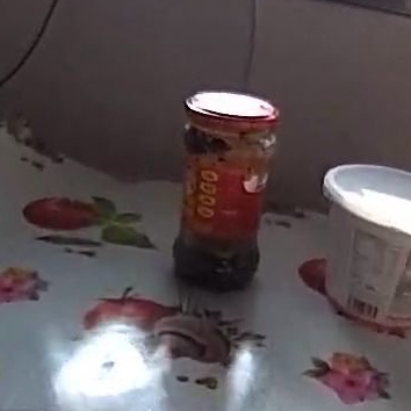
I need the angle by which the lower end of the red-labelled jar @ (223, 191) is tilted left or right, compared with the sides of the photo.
left by 6 degrees
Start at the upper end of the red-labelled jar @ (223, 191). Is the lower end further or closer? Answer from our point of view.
further
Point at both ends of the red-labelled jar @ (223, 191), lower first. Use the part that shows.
(212, 289) and (233, 92)
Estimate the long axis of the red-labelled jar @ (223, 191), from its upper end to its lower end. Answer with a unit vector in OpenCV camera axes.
[-0.10, 0.92, 0.39]
